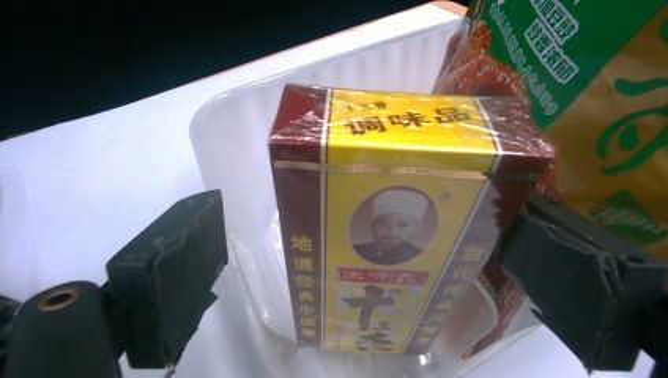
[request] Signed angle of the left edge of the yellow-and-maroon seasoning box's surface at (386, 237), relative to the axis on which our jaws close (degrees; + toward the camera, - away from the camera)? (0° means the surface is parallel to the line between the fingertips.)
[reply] -3
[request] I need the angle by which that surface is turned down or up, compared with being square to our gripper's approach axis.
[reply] Down by 27°
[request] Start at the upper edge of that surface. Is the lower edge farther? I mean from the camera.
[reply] Yep
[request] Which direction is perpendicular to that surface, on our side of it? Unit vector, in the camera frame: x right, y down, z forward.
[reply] (-0.04, 0.70, -0.71)
